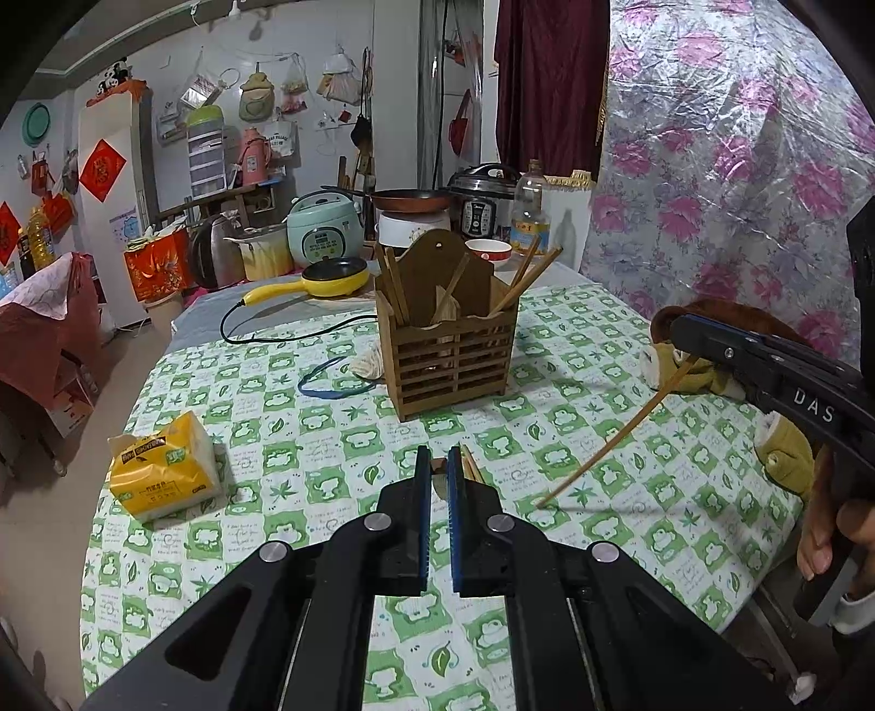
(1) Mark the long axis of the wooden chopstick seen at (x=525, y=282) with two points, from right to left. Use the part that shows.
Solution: (x=561, y=246) and (x=490, y=317)
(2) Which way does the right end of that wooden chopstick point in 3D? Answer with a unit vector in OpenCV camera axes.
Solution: x=0.50, y=-0.53, z=-0.68
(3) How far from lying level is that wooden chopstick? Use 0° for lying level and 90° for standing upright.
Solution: 56 degrees.
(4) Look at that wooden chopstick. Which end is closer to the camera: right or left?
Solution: Right.
